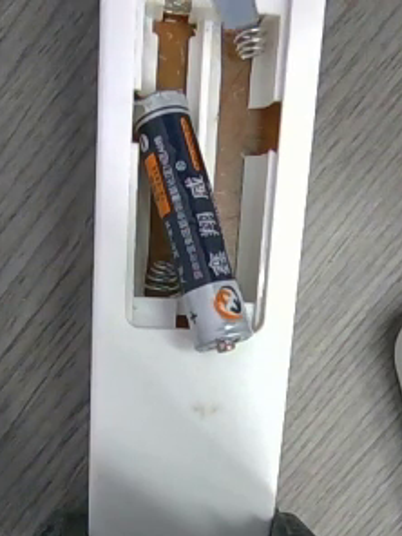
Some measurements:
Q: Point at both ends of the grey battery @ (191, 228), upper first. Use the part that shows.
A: (155, 93) and (224, 351)
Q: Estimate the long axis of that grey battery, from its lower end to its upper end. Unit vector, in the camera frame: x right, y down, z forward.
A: x=-0.26, y=-0.96, z=0.13
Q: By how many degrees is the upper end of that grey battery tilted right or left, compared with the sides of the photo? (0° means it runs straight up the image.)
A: 15 degrees left
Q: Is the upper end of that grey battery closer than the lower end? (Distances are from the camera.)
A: nope
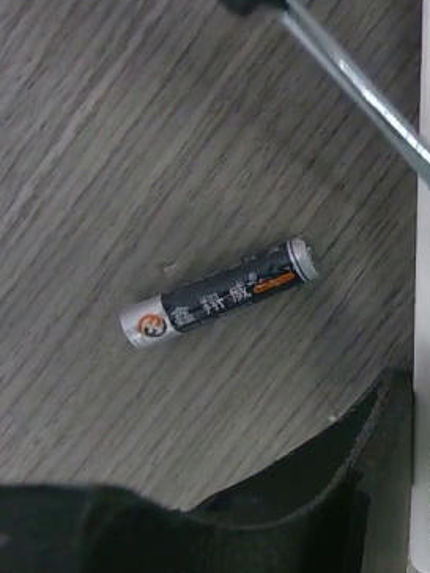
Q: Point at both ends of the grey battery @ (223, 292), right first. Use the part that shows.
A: (312, 256) and (124, 333)
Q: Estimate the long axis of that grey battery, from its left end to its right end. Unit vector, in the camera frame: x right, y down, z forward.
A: x=0.85, y=-0.38, z=-0.37
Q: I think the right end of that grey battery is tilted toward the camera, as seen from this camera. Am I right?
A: yep
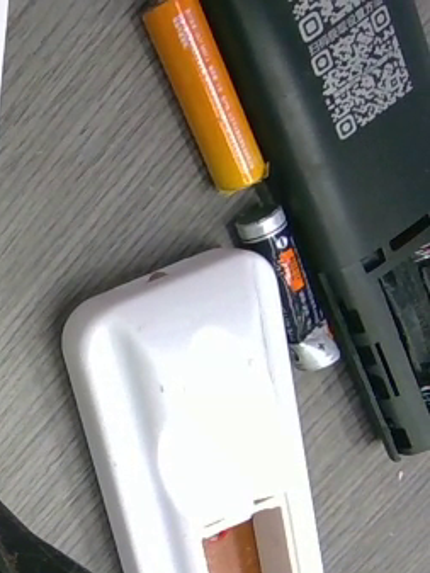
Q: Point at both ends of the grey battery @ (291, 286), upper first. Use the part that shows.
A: (258, 204) and (324, 368)
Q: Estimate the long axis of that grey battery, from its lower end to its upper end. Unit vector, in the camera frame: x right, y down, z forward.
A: x=-0.37, y=-0.83, z=-0.40
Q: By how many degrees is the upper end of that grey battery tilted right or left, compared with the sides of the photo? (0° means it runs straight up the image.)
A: 22 degrees left
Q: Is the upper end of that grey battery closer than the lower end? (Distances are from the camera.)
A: yep
